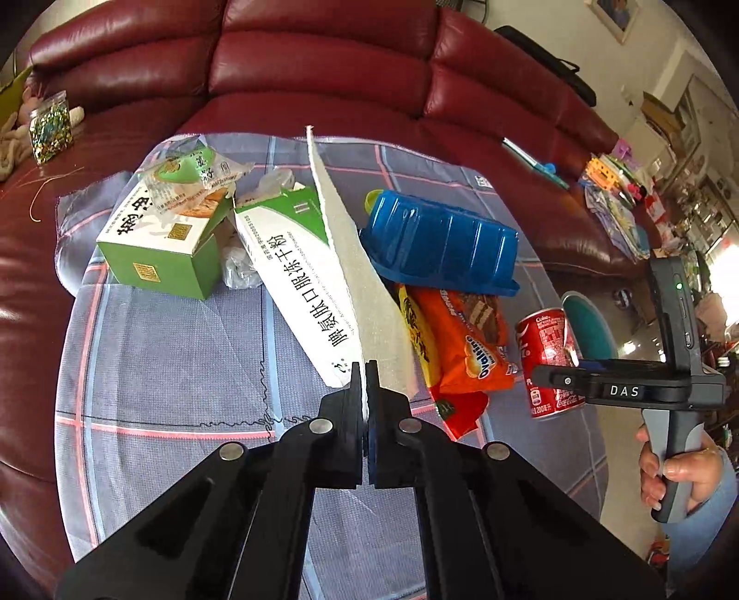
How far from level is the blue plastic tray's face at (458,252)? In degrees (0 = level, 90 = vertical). 49 deg
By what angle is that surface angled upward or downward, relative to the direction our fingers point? 3 deg down
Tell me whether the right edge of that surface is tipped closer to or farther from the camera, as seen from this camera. farther
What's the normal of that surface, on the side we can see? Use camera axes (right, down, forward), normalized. (0.27, 0.31, -0.91)
